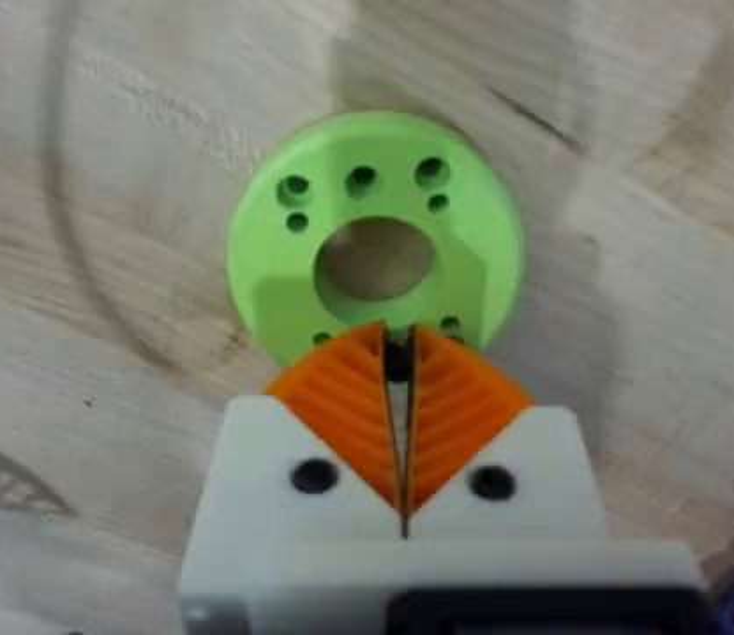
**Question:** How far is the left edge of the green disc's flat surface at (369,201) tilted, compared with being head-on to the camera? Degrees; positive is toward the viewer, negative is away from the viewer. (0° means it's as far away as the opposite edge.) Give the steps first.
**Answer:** Normal (right, down, forward): x=0.01, y=0.50, z=-0.87
Result: 0

